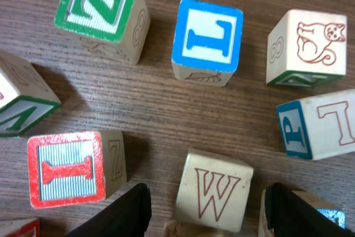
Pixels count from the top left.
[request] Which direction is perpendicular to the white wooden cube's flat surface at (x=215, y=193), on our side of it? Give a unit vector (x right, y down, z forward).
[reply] x=-0.07, y=-0.03, z=-1.00
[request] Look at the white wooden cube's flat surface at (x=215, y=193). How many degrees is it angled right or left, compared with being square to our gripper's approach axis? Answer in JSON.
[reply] {"direction": "right", "degrees": 6}
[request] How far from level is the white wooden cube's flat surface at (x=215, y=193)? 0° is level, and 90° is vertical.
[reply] 0 degrees
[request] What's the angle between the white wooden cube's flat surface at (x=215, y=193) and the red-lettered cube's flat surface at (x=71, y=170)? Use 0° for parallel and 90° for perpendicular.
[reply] 0 degrees
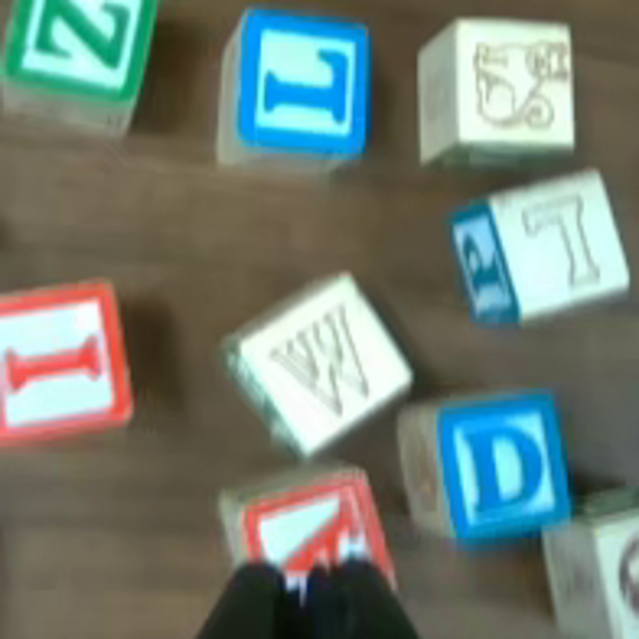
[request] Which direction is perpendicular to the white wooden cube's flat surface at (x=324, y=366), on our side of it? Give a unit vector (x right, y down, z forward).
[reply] x=0.26, y=-0.03, z=-0.96
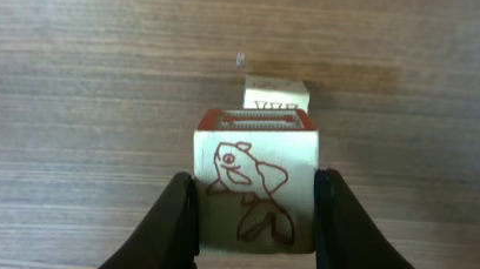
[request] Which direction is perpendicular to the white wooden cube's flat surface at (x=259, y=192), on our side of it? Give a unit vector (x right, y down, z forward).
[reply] x=-0.07, y=0.20, z=-0.98
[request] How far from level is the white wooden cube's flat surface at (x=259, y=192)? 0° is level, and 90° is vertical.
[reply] 9 degrees
